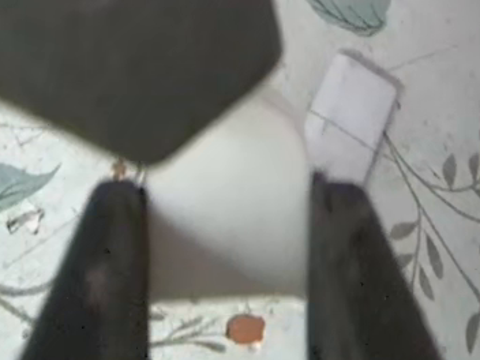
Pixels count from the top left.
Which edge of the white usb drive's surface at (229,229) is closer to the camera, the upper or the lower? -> upper
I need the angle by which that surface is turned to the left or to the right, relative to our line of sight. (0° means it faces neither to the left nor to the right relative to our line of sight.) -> 11 deg right
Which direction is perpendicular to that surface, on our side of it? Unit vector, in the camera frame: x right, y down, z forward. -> (0.18, 0.44, -0.88)
